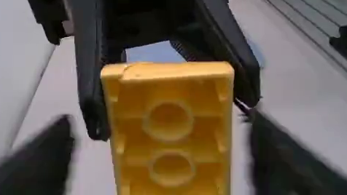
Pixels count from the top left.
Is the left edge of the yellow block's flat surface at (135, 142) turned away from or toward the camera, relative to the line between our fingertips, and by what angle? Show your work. Normal (right, down, forward): (0.05, 0.51, -0.86)
Line between the fingertips: (1.00, -0.01, 0.04)
Result: 0°.
